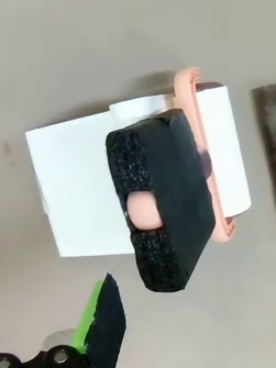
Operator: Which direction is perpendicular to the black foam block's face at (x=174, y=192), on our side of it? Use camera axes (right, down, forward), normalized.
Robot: (0.87, -0.18, -0.45)
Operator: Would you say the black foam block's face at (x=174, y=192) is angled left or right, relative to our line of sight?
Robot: right
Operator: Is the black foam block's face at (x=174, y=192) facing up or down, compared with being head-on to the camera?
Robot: up
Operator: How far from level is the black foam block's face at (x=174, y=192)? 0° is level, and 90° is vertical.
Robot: 46°
